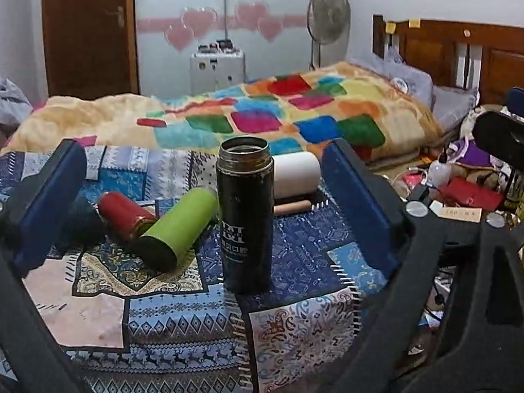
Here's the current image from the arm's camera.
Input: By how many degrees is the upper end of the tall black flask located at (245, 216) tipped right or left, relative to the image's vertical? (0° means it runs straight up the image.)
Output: 2 degrees left
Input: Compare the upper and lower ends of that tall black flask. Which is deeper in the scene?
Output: Lower
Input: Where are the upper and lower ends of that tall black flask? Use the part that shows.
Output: (242, 135) and (247, 295)
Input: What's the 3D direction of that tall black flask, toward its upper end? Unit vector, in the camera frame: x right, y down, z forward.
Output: [-0.03, -0.88, -0.47]
